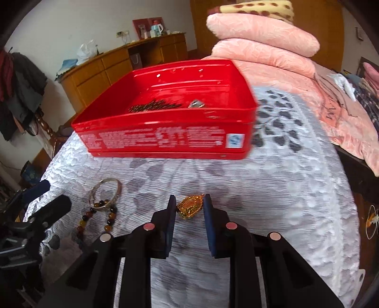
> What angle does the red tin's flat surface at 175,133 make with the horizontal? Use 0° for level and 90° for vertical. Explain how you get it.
Normal (right, down, forward): (-0.13, 0.74, -0.66)
Up: (-0.13, -0.66, -0.74)
Result: 89 deg
